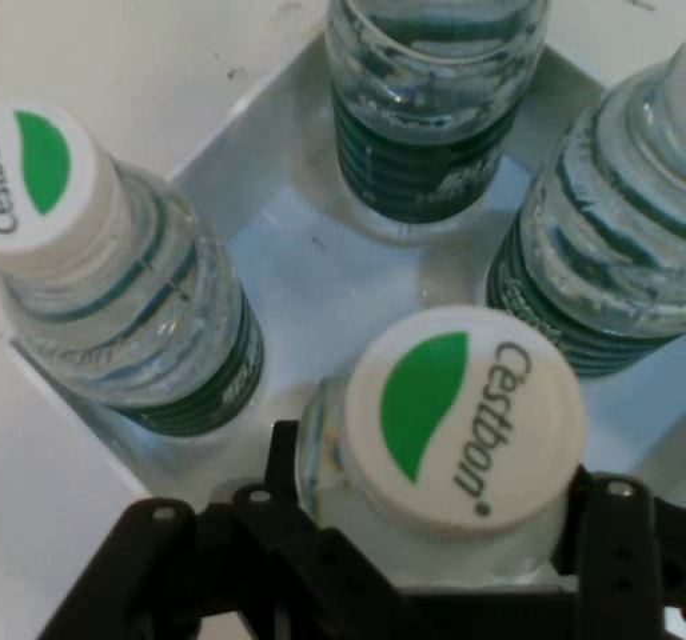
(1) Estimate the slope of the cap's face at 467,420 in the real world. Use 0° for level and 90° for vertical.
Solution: 12 degrees
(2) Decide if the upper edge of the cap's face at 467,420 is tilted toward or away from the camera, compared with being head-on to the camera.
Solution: away from the camera
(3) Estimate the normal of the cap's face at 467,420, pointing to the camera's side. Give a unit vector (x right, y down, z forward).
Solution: x=0.01, y=-0.43, z=-0.90
